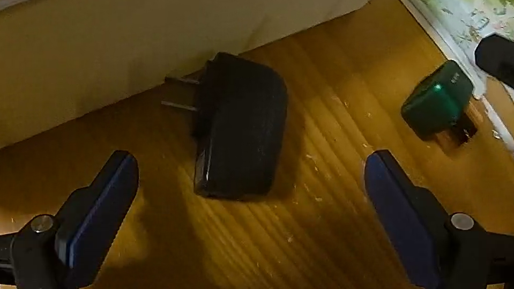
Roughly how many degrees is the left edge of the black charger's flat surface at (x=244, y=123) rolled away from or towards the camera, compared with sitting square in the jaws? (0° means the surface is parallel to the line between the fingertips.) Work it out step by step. Normal (right, down, forward): x=0.33, y=-0.28, z=-0.90
Line between the fingertips: x=1.00, y=0.00, z=0.04
Result: 17 degrees towards the camera
